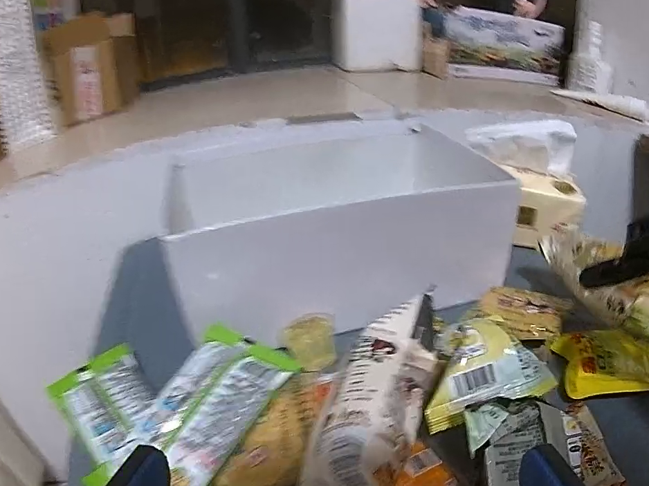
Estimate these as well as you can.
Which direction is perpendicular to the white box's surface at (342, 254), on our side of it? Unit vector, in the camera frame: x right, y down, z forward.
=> (0.27, 0.48, -0.84)
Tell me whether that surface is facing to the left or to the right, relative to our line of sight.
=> right
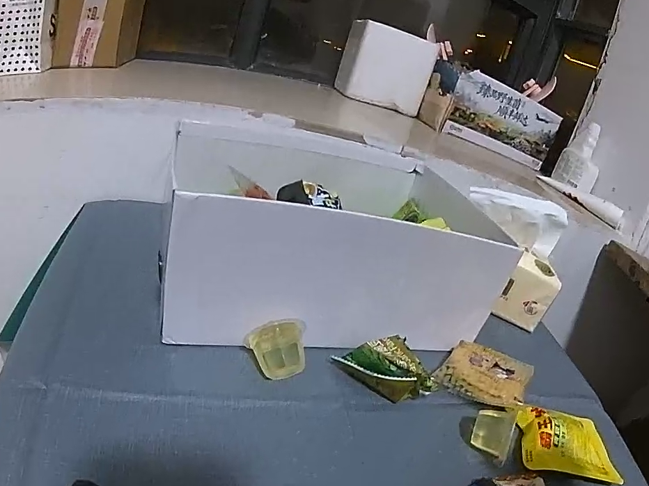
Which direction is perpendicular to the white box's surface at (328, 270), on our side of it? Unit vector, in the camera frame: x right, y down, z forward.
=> (0.27, 0.51, -0.82)
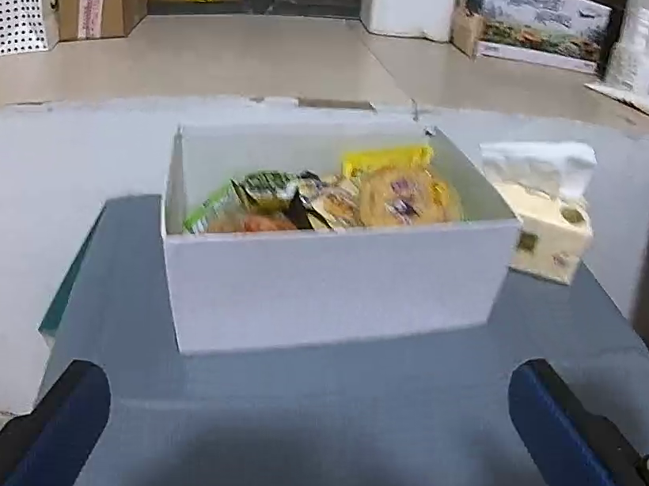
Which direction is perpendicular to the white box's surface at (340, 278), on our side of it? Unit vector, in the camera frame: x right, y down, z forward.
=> (0.20, 0.61, -0.77)
